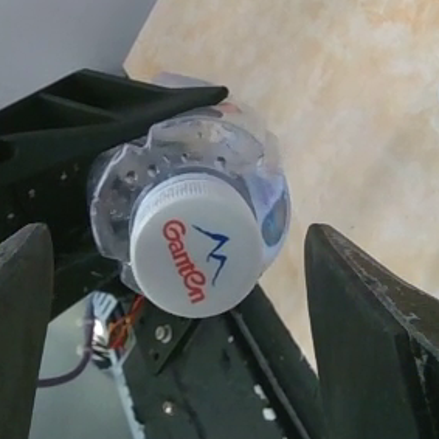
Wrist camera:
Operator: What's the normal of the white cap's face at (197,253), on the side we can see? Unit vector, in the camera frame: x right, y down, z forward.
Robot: [0.03, 0.25, -0.97]
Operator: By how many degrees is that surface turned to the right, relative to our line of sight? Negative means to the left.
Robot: 0
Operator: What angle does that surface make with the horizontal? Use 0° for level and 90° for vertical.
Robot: 62 deg
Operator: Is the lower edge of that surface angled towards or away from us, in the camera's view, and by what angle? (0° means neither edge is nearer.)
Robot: 17 deg away from us
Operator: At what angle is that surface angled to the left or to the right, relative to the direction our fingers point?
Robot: 1 deg to the left
